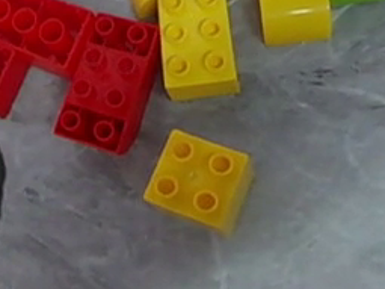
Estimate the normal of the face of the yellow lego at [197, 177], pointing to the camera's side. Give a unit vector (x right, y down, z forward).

[-0.14, -0.27, -0.95]

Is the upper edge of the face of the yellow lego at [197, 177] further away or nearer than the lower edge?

Further away

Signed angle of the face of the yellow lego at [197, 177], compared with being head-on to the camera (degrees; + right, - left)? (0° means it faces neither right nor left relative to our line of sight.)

-8

